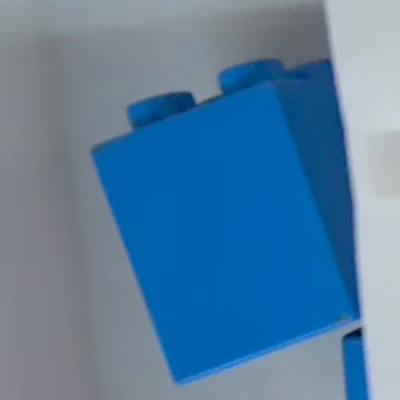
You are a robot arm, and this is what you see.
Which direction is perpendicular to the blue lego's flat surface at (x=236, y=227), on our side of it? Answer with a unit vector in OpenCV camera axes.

[-0.61, 0.11, -0.79]

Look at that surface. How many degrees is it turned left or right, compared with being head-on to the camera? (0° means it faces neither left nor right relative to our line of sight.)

left by 36°

